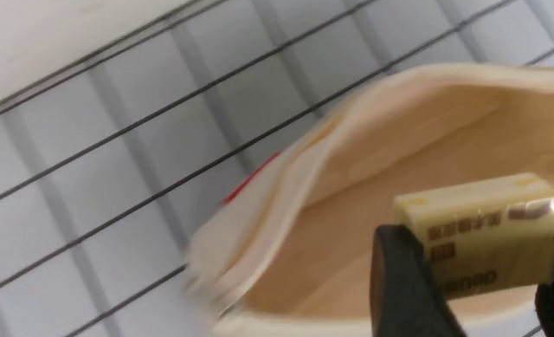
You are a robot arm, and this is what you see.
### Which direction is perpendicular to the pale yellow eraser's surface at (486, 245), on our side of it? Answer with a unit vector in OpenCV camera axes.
(0.08, 0.25, -0.96)

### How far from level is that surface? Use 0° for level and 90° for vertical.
23°

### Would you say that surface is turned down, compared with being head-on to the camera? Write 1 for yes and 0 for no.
1

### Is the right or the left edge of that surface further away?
the right edge

